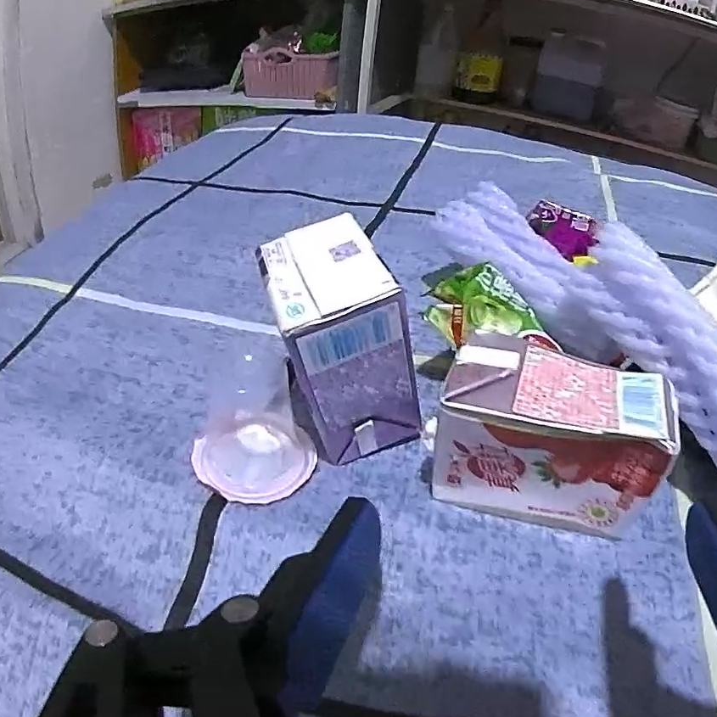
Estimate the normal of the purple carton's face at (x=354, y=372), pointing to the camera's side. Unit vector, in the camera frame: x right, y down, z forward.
x=0.34, y=0.63, z=-0.70

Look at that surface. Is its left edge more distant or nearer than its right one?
Nearer.

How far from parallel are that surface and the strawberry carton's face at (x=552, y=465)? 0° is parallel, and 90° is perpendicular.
40°.

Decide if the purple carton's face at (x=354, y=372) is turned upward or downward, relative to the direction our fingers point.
Down.

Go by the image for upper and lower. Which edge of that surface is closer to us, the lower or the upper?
The upper edge.

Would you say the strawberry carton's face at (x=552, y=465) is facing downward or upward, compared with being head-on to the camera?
Down.

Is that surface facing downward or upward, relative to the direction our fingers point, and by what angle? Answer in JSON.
{"direction": "down", "degrees": 24}

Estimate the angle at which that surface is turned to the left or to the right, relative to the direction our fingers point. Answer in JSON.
{"direction": "left", "degrees": 7}

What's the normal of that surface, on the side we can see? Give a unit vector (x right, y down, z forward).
x=-0.35, y=0.61, z=-0.71

